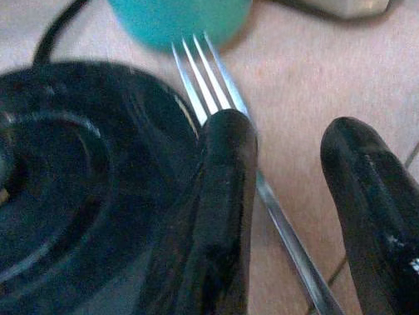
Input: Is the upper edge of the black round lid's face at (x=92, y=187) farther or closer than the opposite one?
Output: Farther.
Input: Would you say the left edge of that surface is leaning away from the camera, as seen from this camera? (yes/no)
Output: Yes.
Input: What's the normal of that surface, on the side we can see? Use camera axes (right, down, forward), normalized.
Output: x=-0.13, y=-0.49, z=-0.86
